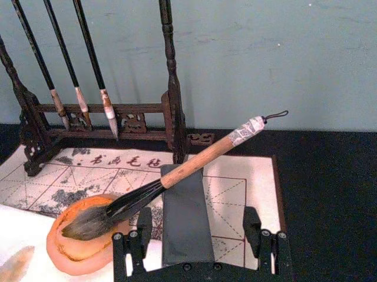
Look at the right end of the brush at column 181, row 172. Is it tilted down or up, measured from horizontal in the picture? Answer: Up.
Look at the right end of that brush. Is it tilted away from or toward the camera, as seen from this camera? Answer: Toward.
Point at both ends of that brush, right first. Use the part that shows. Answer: column 285, row 107 and column 66, row 243
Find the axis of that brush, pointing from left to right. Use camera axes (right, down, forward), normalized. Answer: (0.79, -0.53, -0.32)
